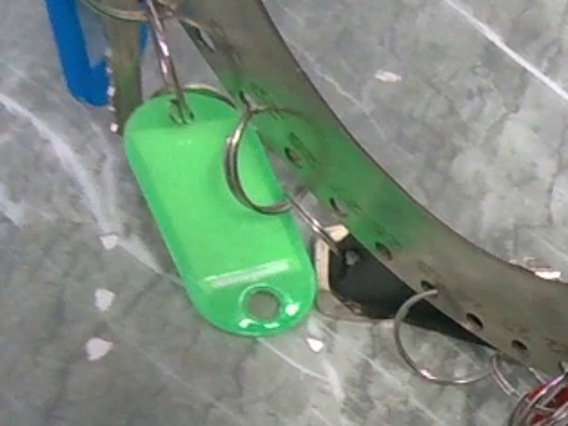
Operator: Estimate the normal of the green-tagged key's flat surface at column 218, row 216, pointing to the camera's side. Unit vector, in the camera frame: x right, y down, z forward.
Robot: x=-0.09, y=-0.09, z=-0.99
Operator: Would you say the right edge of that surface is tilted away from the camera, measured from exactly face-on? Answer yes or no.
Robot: no
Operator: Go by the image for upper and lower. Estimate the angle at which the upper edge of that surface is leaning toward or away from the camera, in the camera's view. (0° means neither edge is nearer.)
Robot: 5 deg away
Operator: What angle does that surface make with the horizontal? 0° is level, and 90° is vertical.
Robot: 31 deg
